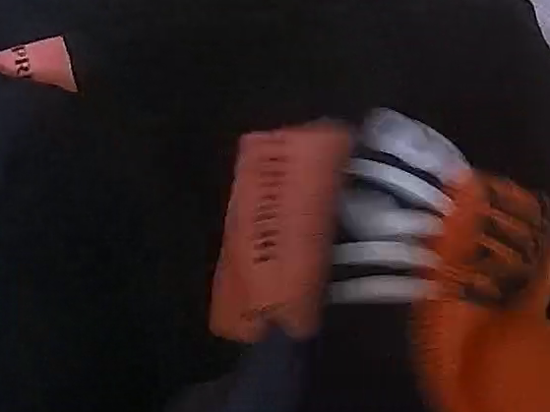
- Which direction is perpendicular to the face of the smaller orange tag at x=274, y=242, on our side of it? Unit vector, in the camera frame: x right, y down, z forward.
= [0.19, -0.50, -0.84]
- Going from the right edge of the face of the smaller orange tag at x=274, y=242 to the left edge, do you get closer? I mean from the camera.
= yes
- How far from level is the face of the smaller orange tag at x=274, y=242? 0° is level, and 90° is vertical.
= 7 degrees
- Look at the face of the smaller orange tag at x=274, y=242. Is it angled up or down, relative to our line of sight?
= up
